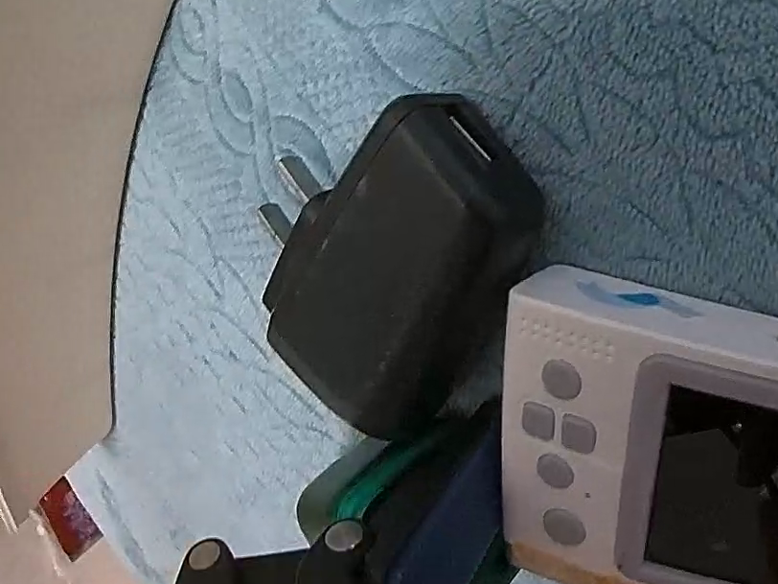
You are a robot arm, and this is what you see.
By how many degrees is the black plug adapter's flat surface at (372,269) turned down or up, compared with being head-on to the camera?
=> down by 12 degrees
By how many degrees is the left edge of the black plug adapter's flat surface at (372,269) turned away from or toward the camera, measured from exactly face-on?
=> away by 39 degrees
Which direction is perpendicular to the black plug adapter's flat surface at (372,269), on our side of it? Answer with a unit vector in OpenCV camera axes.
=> x=-0.59, y=0.19, z=-0.78
